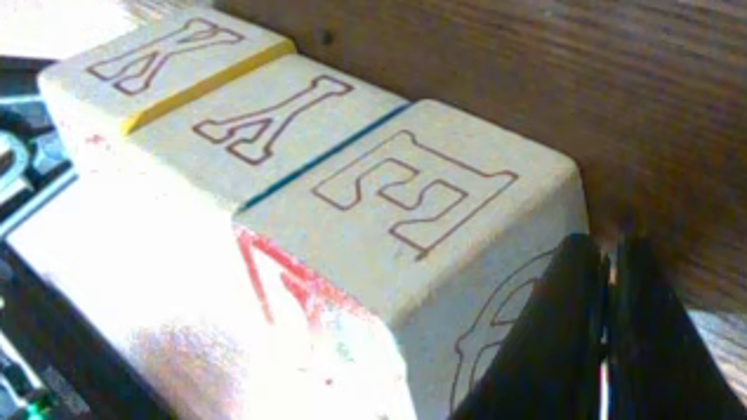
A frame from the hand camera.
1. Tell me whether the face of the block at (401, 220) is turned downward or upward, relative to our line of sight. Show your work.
Normal (right, down, forward): x=-0.18, y=-0.78, z=-0.60
Result: up
